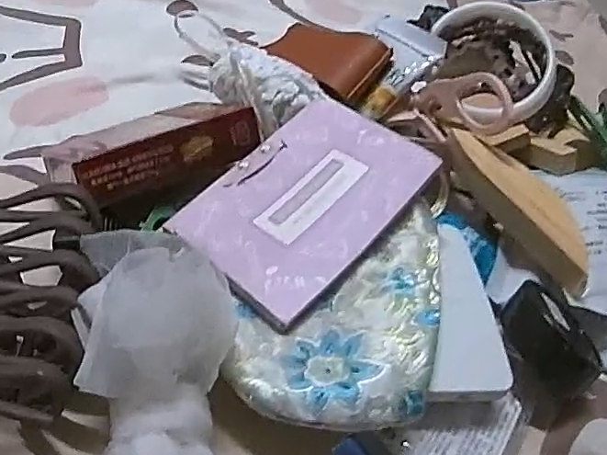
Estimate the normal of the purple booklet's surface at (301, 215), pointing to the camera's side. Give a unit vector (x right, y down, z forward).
[-0.06, -0.63, -0.78]
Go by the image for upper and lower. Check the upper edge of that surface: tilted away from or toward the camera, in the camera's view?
away
